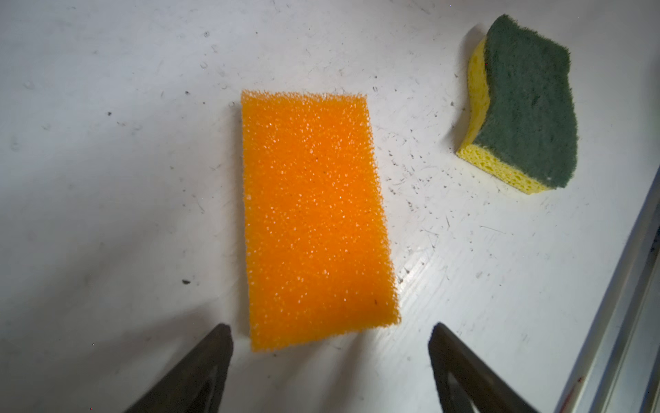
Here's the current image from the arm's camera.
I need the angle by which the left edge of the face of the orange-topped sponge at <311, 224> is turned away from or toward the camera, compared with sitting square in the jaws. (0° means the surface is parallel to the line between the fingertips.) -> 10 deg toward
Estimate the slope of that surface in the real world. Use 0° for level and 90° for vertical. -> 1 deg
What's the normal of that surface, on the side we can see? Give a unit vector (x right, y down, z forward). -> [0.20, -0.21, -0.96]
